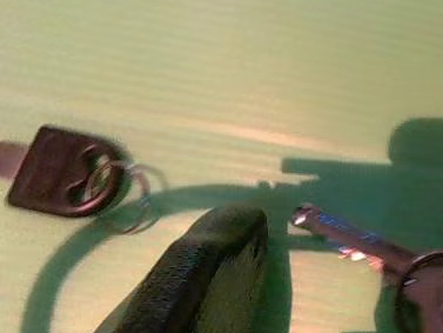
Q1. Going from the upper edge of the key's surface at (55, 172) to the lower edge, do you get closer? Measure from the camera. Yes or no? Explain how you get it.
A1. Normal (right, down, forward): [-0.19, -0.38, -0.90]
Result: yes

